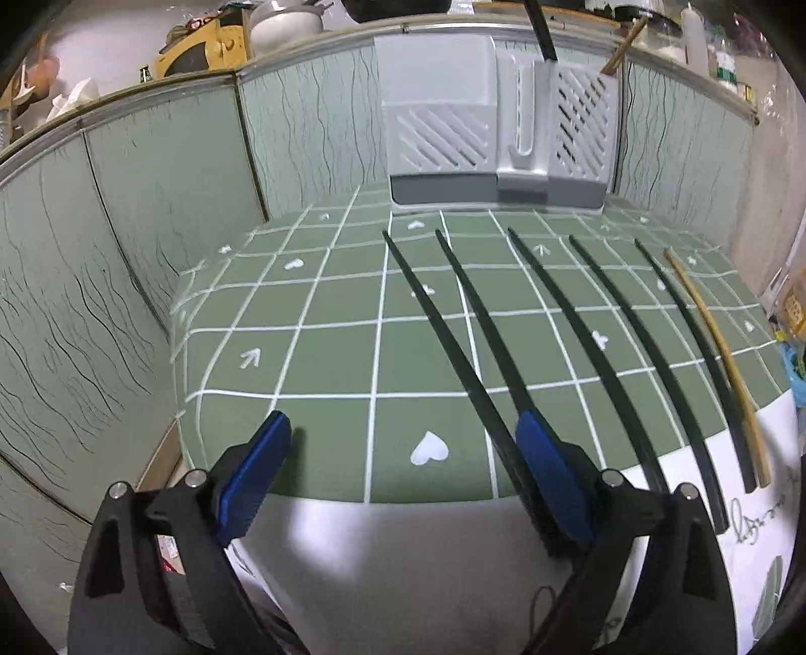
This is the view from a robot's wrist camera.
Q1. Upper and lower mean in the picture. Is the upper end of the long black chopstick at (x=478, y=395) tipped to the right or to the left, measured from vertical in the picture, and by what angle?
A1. left by 29°

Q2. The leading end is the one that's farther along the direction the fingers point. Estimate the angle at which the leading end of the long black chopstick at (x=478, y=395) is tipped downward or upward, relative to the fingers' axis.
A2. up by 27°

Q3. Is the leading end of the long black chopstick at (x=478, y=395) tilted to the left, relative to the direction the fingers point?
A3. yes

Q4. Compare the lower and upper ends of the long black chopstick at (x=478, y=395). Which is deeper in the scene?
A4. upper

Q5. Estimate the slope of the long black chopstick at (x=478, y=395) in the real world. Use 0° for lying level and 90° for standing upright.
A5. 1°

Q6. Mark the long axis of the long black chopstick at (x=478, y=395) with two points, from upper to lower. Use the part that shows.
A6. (x=382, y=231) and (x=562, y=560)

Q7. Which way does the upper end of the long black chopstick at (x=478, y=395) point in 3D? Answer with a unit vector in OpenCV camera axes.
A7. (-0.28, -0.64, 0.72)

